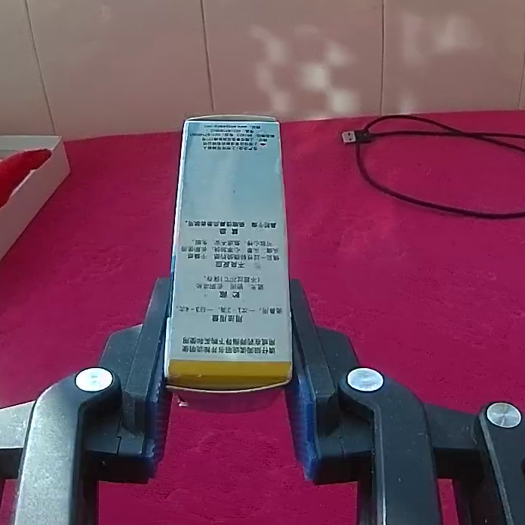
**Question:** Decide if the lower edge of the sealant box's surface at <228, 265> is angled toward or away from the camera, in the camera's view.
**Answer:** toward

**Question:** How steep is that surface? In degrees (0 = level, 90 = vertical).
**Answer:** 24 degrees

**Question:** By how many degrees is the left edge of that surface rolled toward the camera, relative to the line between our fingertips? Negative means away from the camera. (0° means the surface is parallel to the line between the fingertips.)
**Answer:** 1

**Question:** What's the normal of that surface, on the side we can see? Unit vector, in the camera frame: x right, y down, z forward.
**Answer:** x=0.09, y=-0.43, z=-0.90

